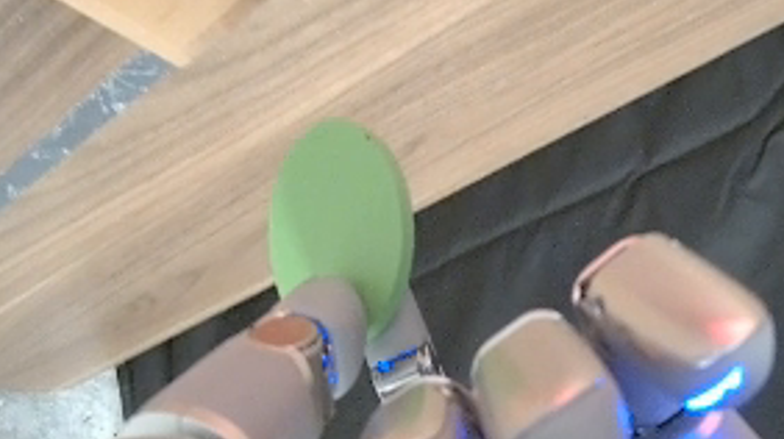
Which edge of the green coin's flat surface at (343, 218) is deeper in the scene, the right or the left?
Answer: the left edge
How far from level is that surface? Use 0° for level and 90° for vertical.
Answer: 89°
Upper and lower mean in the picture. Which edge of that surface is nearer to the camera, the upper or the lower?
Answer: the lower edge
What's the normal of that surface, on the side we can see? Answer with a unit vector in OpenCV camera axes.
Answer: [-0.50, -0.25, -0.83]
